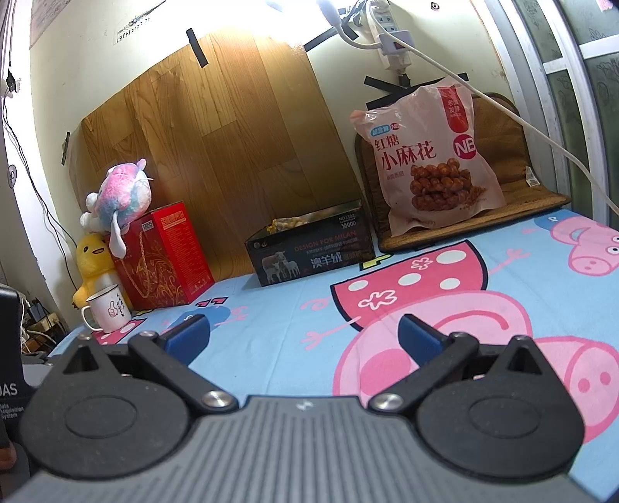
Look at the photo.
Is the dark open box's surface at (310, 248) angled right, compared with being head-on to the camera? no
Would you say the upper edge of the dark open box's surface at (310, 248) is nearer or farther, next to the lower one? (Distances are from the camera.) nearer
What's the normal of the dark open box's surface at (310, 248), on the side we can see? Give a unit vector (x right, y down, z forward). (-0.17, 0.29, -0.94)
